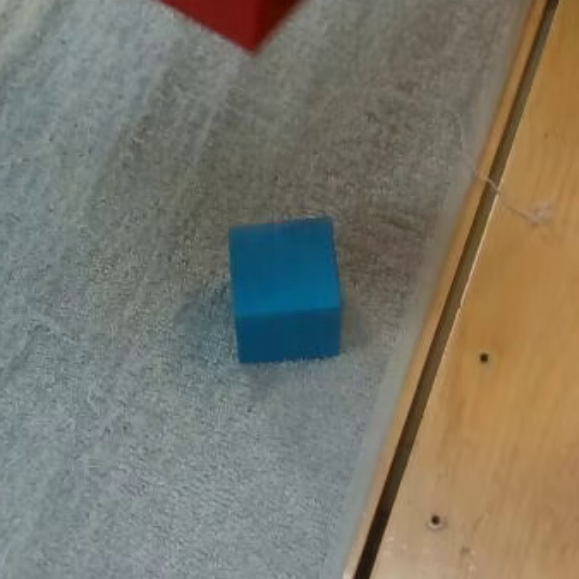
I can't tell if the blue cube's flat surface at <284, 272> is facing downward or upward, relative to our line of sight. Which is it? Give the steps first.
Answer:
Normal (right, down, forward): [-0.08, -0.45, -0.89]
Result: up
